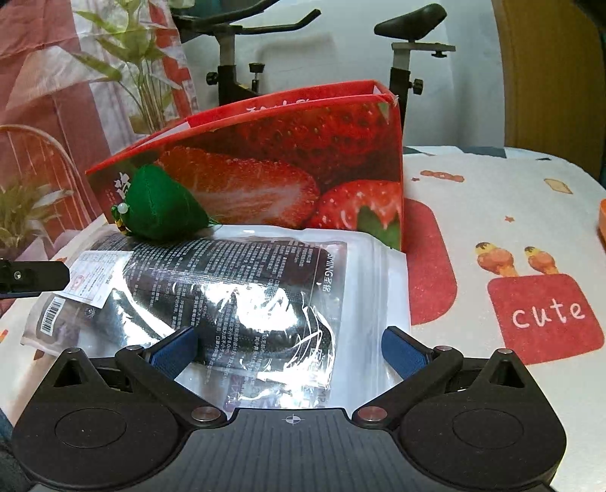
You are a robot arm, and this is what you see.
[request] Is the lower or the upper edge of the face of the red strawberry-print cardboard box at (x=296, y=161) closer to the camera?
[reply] upper
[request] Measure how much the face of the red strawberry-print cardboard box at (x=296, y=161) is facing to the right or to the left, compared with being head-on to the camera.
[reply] 13 deg left
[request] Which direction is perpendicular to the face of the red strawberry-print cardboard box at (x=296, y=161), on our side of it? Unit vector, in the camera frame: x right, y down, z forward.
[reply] (-0.20, 0.59, -0.78)
